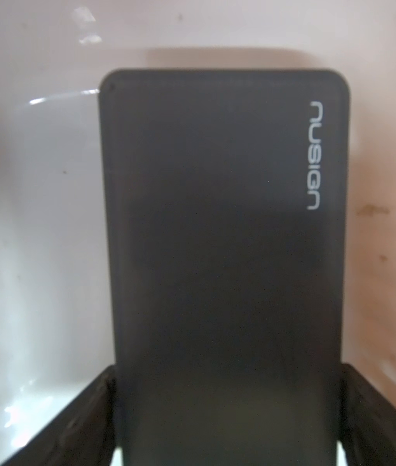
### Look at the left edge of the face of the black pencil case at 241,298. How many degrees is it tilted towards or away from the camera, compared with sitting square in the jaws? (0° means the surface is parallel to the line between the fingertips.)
Towards the camera by 2°.

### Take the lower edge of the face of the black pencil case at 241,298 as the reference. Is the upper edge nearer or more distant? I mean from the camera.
Nearer.

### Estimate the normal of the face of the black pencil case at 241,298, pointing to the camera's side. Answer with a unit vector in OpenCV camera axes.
x=-0.08, y=0.10, z=-0.99

